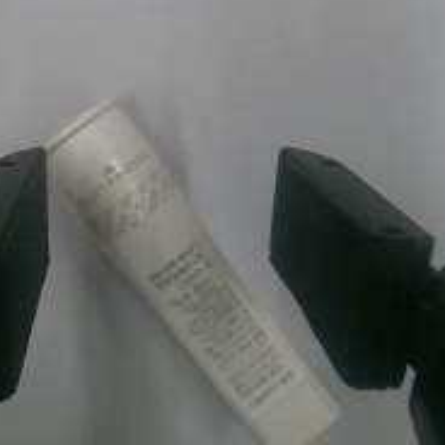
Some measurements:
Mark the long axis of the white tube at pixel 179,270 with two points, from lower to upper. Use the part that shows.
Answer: 303,444 and 74,122
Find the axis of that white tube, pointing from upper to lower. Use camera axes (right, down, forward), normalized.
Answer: x=0.54, y=0.79, z=0.28
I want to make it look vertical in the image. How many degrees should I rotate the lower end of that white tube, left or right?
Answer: Turn it 36 deg left
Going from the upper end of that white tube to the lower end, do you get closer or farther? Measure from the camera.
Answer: Farther
